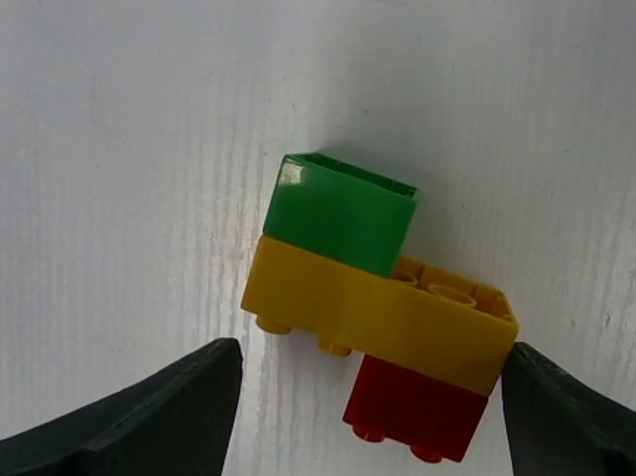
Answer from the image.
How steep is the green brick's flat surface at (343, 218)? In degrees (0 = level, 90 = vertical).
4°
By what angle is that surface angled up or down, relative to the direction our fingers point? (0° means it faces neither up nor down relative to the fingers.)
38° up
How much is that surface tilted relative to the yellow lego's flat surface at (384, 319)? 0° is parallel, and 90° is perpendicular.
1°
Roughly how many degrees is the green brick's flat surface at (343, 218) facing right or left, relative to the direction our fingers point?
1° left
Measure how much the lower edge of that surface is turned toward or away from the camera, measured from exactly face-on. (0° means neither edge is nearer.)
6° away from the camera
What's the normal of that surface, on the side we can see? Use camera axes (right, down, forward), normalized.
x=-0.14, y=0.13, z=-0.98
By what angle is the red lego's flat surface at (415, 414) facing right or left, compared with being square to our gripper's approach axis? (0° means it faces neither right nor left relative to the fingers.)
5° left
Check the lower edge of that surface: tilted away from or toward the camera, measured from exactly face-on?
away from the camera
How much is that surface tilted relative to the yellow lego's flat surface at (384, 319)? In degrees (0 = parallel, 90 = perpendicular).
5°
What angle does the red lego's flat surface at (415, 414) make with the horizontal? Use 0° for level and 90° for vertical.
2°
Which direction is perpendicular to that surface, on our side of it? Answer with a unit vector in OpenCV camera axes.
x=-0.19, y=0.20, z=-0.96
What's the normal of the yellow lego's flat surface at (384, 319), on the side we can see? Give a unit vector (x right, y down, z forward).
x=-0.13, y=0.14, z=-0.98
